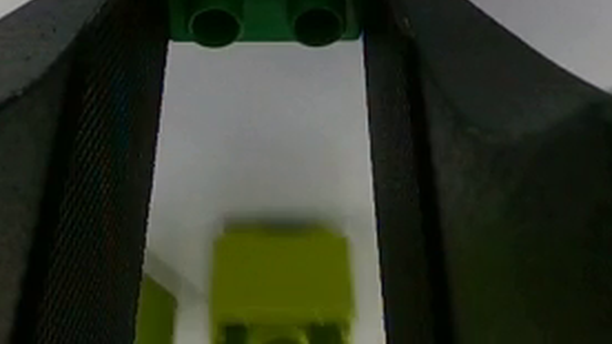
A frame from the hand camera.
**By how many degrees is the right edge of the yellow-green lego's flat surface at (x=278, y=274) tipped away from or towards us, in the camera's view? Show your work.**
Normal (right, down, forward): (0.05, -0.64, -0.77)
Result: away by 2°

